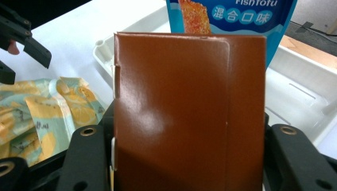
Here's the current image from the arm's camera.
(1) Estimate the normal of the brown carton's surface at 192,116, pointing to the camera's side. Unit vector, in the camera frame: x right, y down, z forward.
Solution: [-0.06, 0.05, -1.00]
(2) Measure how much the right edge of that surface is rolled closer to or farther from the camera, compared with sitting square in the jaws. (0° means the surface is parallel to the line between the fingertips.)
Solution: 4° closer
